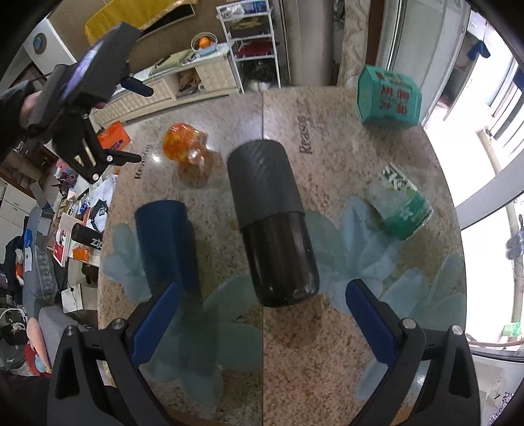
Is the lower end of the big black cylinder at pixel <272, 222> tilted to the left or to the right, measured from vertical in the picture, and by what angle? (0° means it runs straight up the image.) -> 15 deg to the right
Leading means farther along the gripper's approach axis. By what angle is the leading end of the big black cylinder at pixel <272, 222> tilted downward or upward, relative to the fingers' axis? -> 62 deg upward
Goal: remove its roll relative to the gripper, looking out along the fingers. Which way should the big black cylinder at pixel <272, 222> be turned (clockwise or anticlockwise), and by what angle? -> Turn it 16 deg clockwise
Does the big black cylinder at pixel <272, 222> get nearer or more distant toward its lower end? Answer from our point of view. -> Nearer
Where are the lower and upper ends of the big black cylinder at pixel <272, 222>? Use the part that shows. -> <293, 304> and <250, 141>
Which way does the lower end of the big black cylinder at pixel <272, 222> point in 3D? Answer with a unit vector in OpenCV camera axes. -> (0.24, 0.93, -0.27)
